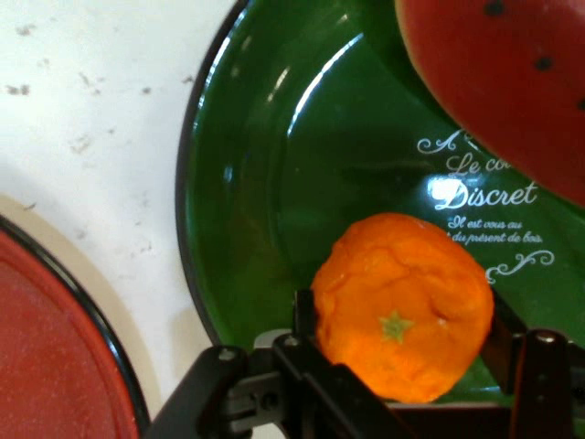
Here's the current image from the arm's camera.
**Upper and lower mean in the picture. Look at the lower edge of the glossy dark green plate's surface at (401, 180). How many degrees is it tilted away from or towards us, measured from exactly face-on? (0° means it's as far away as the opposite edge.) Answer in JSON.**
{"direction": "away", "degrees": 2}

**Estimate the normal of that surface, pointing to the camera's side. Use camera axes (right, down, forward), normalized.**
x=-0.06, y=0.10, z=-0.99

